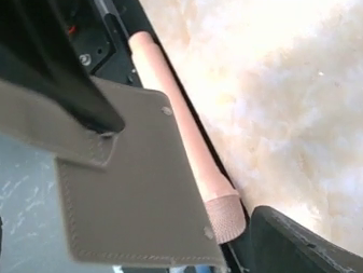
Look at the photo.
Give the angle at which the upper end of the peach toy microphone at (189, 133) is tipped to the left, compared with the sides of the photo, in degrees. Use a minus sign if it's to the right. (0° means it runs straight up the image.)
26
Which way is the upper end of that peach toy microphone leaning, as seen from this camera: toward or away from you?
Away from me.
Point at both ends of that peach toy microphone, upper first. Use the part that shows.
(138, 32) and (240, 235)
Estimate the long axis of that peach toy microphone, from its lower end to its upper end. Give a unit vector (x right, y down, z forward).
[-0.38, -0.79, 0.48]
